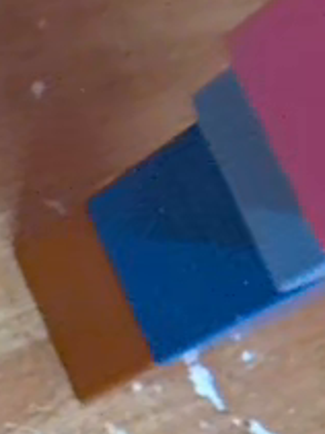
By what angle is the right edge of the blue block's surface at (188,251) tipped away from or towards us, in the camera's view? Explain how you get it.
Normal (right, down, forward): x=-0.69, y=0.19, z=-0.70
Result: 44° towards us
